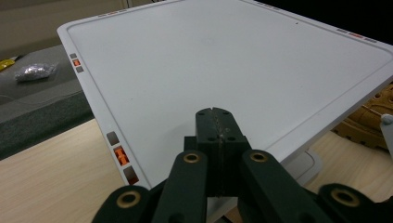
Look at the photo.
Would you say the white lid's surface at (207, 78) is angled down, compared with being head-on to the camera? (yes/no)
no
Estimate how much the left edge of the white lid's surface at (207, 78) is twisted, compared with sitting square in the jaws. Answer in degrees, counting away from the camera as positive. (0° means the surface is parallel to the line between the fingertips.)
1
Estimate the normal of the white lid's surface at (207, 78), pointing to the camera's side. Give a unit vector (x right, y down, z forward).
x=-0.02, y=-0.71, z=-0.71
